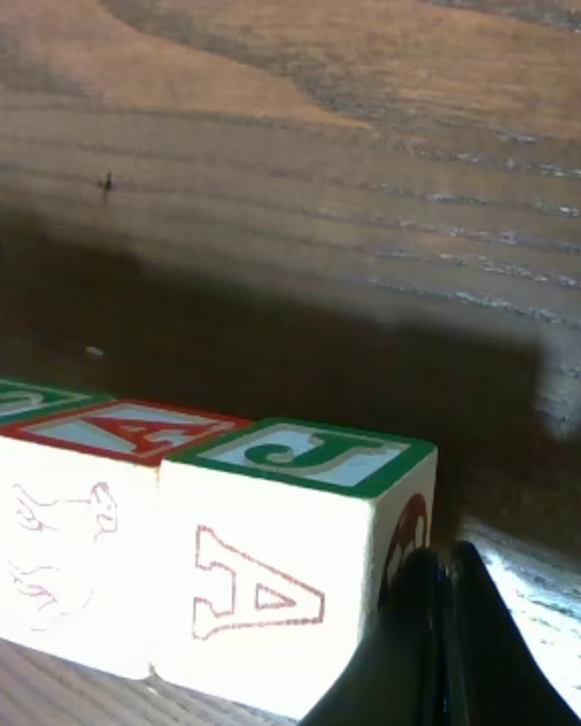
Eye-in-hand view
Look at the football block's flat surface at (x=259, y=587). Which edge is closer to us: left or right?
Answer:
the right edge
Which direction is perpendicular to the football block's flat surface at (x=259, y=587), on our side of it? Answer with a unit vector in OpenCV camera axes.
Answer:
(-0.47, 0.05, -0.88)
